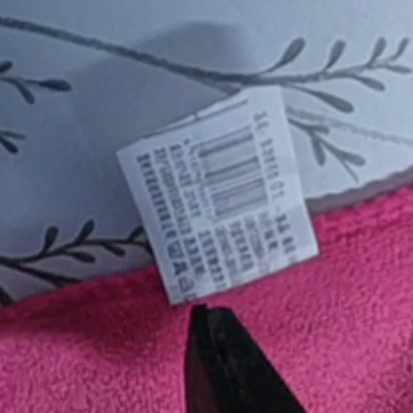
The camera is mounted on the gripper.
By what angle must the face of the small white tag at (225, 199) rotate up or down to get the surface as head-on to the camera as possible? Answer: turn it 23 degrees up
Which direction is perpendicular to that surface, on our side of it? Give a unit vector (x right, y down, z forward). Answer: (0.13, 0.39, -0.91)
